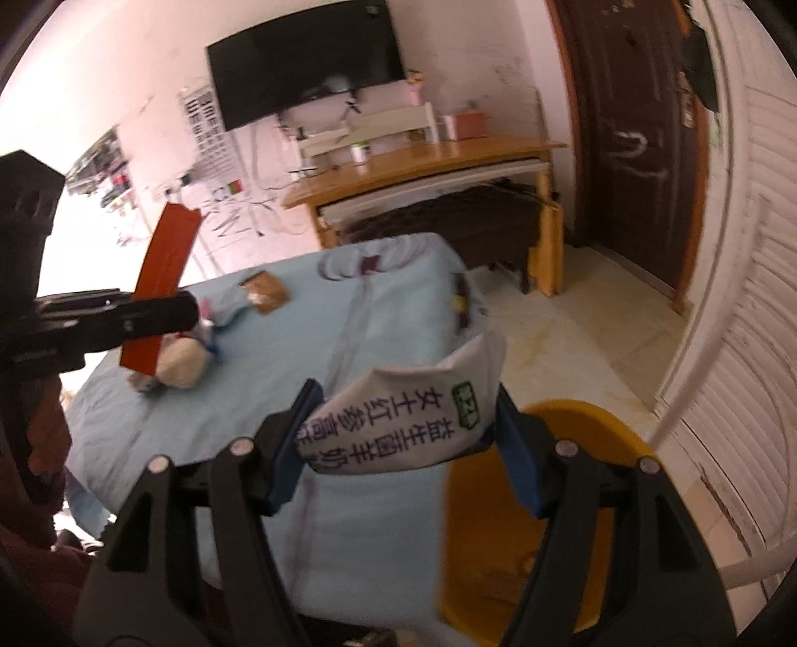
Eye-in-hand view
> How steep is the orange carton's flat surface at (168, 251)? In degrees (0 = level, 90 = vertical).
78 degrees.
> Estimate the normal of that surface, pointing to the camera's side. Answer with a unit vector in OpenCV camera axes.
x=0.55, y=0.20, z=-0.81
